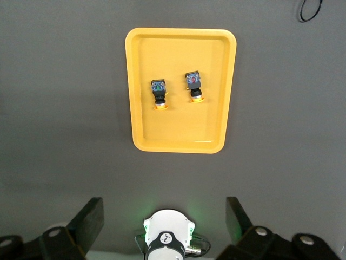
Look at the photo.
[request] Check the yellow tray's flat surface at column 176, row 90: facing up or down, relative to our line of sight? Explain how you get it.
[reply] Normal (right, down, forward): (-0.05, 0.43, -0.90)
Result: Down
